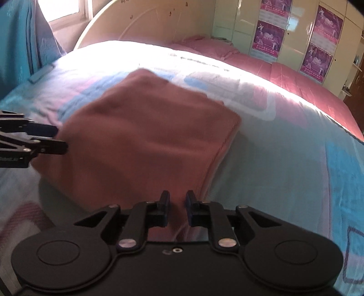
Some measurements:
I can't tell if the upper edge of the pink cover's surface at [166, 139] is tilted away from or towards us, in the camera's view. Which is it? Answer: away
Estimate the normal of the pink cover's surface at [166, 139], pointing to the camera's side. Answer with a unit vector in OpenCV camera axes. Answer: x=0.13, y=-0.60, z=-0.79
